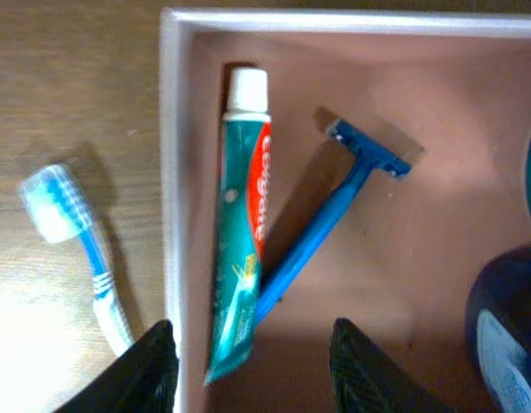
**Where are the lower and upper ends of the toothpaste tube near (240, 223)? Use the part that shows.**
(230, 383) and (250, 68)

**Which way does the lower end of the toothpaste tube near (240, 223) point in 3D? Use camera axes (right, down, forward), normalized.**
[-0.07, 0.98, 0.16]

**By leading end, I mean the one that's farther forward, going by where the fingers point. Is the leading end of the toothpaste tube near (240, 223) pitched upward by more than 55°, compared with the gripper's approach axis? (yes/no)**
yes

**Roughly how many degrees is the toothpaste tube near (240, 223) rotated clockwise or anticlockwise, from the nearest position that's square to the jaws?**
clockwise by 4°

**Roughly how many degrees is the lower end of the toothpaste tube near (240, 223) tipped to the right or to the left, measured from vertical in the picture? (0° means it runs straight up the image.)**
to the left by 4°

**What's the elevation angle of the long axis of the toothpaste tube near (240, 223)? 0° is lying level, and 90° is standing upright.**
5°

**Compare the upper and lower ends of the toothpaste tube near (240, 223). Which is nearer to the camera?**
the upper end

